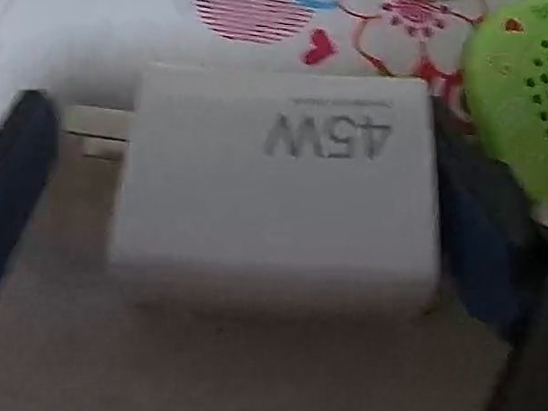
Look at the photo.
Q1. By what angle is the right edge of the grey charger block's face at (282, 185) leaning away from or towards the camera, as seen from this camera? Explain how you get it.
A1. Normal (right, down, forward): [0.03, -0.28, -0.96]
Result: Away from the camera by 2°

